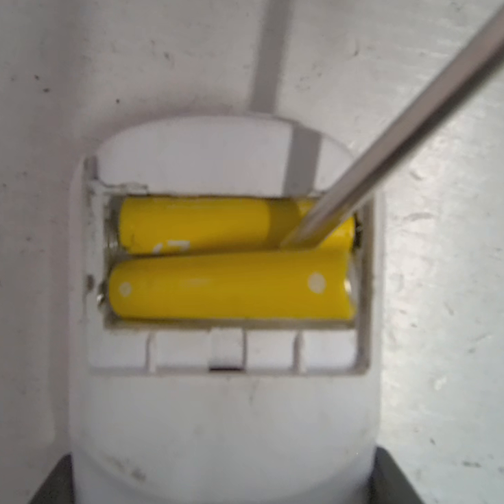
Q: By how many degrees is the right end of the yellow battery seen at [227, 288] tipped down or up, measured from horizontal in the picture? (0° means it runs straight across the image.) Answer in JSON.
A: {"direction": "none", "degrees": 0}
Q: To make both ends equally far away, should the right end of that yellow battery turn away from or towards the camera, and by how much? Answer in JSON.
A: {"turn": "none", "degrees": 0}
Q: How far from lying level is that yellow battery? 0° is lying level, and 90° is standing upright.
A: 2 degrees
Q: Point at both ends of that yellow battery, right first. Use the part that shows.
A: [352, 288] and [107, 288]
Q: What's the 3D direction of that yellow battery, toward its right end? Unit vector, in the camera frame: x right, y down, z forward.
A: [1.00, -0.02, 0.05]
